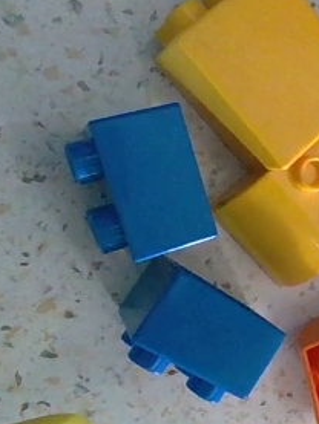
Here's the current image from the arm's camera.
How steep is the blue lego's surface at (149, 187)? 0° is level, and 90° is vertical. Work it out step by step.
Normal (right, down, forward): (0.13, 0.05, -0.99)
Up: (0.15, 0.06, -0.99)
Result: 1°
